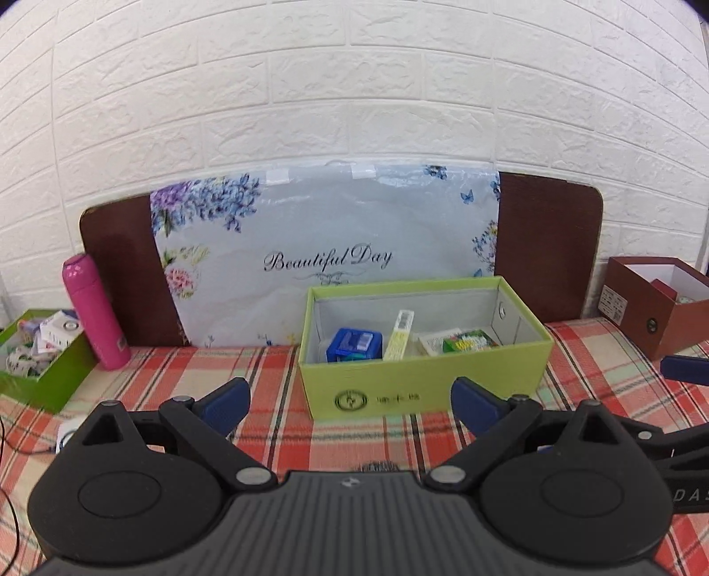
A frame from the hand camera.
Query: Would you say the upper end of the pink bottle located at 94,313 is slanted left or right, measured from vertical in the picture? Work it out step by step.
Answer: Ends: upper 73,256; lower 120,367
Result: left
